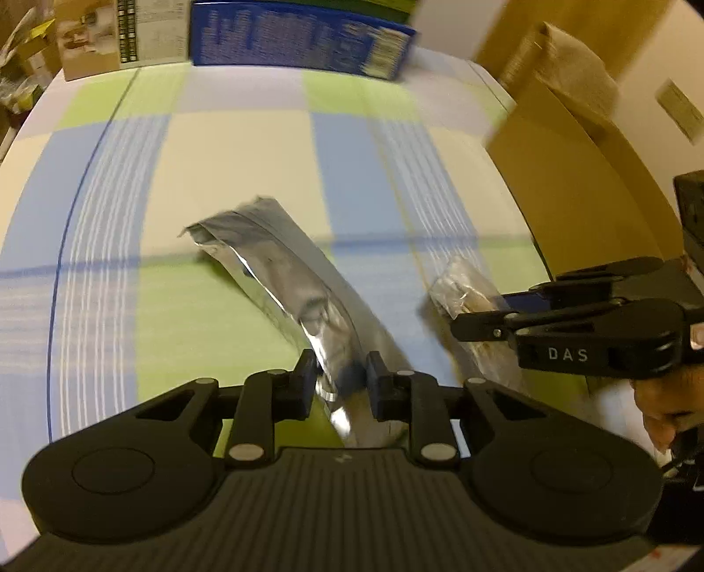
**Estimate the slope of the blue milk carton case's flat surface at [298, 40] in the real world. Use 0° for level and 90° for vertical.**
87°

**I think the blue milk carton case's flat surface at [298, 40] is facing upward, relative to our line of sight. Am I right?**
no

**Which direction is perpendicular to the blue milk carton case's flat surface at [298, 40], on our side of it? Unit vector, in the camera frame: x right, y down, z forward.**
(0.20, 0.88, -0.42)

